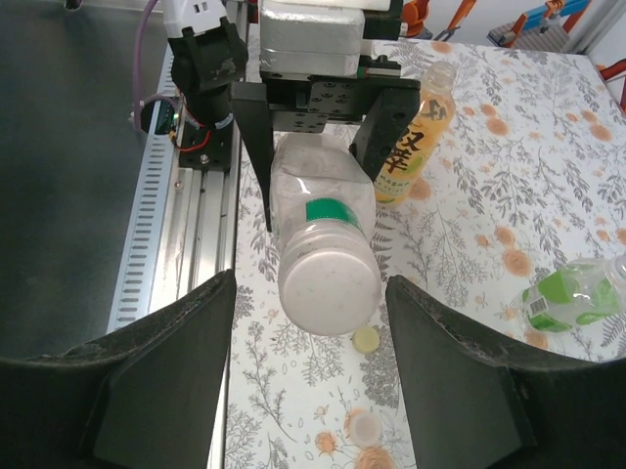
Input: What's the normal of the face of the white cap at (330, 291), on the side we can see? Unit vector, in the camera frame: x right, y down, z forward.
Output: (0.03, 0.36, -0.93)
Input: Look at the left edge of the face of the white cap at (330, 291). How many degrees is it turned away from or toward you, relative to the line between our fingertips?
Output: Toward by 2 degrees.
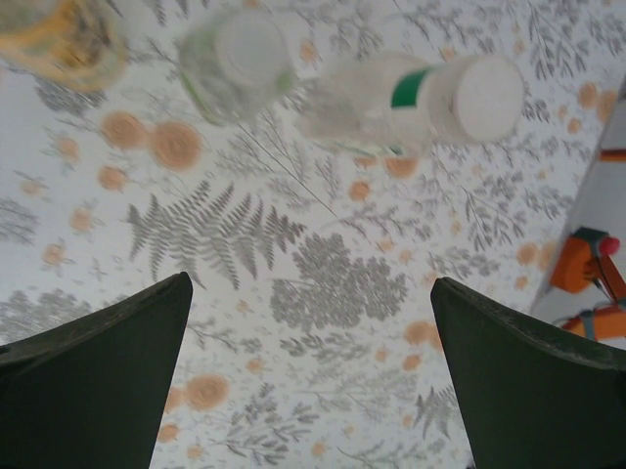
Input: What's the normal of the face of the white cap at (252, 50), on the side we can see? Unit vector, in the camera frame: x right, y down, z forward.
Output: (0.25, 0.39, -0.89)
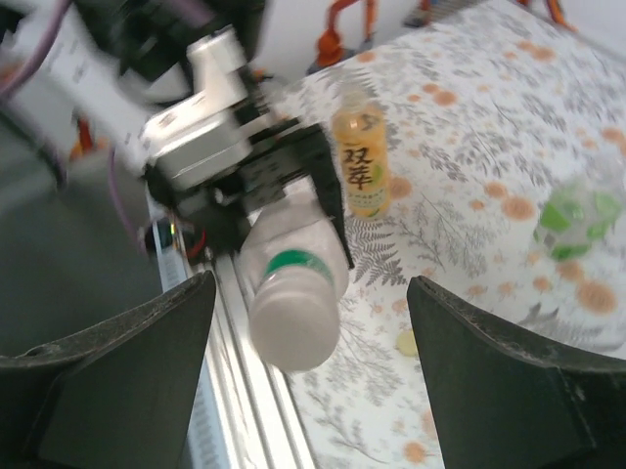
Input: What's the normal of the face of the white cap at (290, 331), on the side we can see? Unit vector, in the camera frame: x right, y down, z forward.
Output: (-0.04, 0.23, -0.97)
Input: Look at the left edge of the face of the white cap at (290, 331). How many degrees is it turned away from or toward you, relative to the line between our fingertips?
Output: Away by 2 degrees.
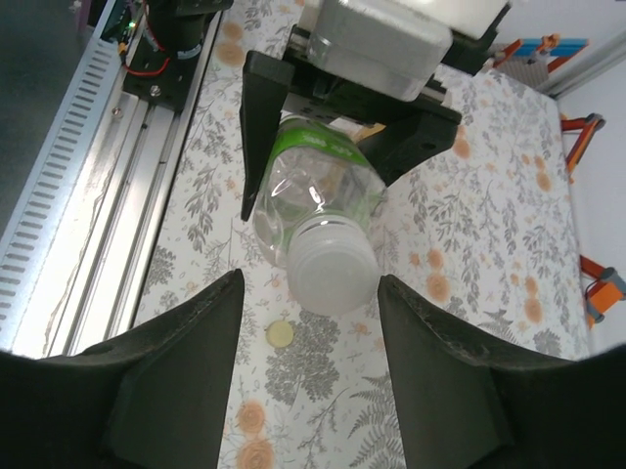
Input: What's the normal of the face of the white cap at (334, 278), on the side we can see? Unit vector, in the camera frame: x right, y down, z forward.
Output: (0.09, 0.45, -0.89)
